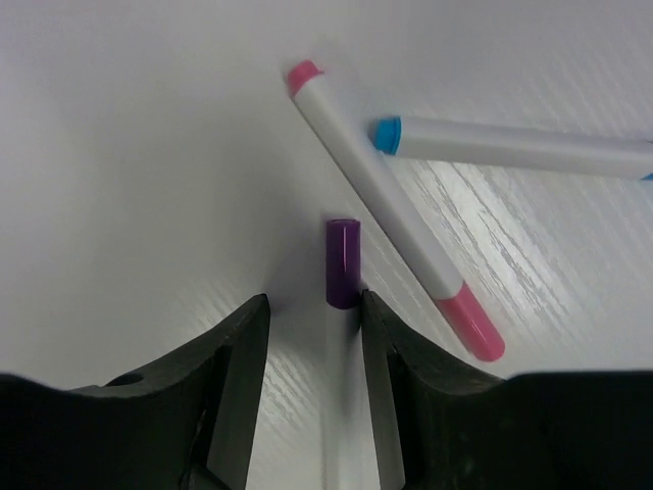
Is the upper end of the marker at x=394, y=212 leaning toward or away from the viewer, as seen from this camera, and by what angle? Toward by 11 deg.
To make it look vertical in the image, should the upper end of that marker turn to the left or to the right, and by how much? Turn it right by 35 deg.
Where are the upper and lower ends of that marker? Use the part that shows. x=294, y=67 and x=495, y=359
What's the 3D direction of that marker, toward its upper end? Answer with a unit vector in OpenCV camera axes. [-0.58, -0.80, -0.13]
